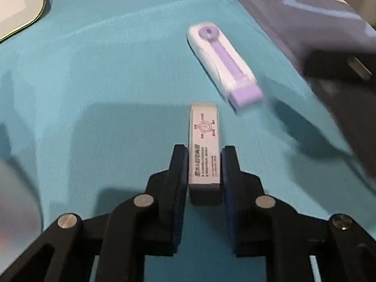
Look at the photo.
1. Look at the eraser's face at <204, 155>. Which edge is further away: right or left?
Left.
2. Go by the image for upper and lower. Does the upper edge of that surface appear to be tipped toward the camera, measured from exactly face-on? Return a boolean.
False
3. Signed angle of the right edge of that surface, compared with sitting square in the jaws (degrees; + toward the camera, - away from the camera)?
9
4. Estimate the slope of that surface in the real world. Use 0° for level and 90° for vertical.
16°.
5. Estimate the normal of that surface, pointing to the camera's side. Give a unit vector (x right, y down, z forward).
(-0.20, -0.55, -0.81)
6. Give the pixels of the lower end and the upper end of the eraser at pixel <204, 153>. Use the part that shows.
<205, 204> and <203, 102>
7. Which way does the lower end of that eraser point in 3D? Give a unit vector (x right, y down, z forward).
(-0.03, 0.84, -0.54)
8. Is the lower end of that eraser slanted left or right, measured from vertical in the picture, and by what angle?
Right by 1°.
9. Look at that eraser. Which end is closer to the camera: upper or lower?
Lower.
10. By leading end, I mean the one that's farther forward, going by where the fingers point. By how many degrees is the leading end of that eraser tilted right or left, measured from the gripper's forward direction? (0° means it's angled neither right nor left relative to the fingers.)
Left by 1°.
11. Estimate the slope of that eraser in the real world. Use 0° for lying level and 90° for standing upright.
8°.
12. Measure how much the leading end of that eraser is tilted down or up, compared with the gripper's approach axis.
Up by 30°.
